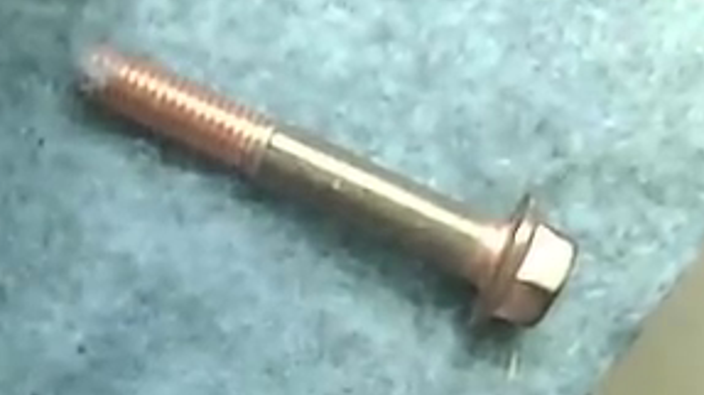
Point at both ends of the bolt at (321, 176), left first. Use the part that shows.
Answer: (78, 64) and (563, 286)
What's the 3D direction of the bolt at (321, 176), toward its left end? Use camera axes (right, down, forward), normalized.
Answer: [-0.91, -0.42, 0.03]
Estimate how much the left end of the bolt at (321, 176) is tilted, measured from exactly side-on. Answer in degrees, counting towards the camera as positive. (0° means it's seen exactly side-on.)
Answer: -4
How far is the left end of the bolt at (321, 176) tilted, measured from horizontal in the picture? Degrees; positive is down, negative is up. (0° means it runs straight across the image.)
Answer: -25
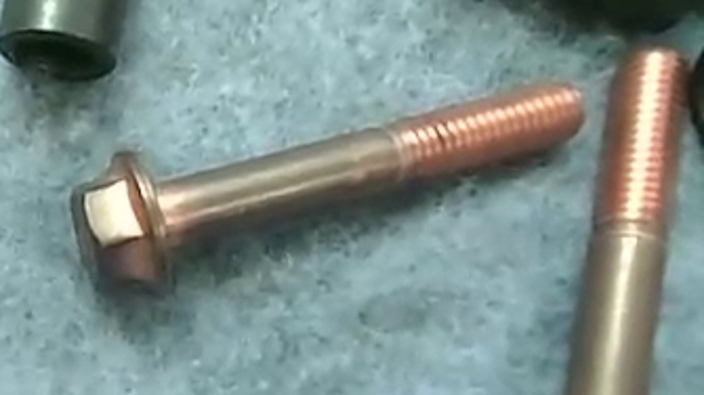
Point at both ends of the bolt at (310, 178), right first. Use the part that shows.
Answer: (583, 106) and (78, 239)
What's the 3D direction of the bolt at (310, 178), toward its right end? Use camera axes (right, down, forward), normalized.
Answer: [0.86, -0.23, 0.45]
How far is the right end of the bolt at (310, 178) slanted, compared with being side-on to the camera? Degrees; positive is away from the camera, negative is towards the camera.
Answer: 26
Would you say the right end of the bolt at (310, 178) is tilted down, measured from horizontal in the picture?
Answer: no
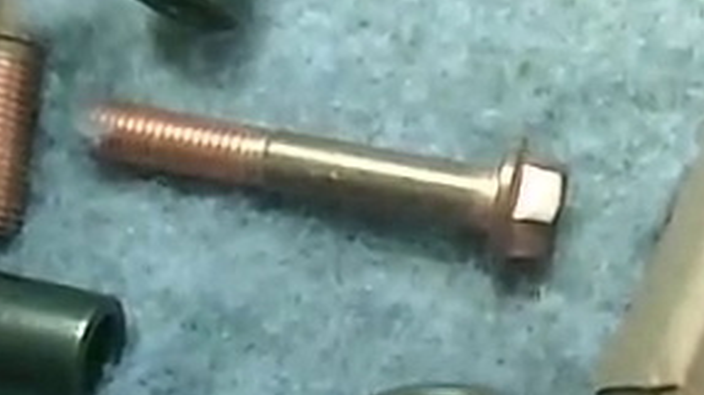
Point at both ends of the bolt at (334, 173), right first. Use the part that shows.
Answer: (563, 214) and (87, 129)
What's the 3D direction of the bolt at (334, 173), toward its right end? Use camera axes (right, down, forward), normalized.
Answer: [0.96, 0.17, -0.23]
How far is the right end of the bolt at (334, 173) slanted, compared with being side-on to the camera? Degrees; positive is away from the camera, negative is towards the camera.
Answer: -15
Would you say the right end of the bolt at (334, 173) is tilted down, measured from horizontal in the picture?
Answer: yes
